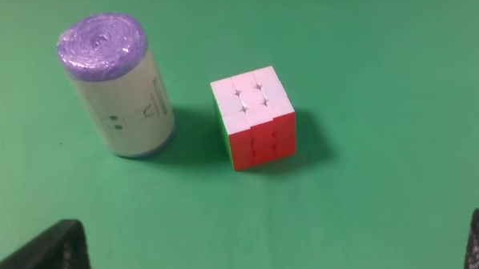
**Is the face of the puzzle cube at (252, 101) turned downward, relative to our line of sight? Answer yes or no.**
no

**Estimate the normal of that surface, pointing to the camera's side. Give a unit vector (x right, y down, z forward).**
[-0.08, -0.56, -0.82]

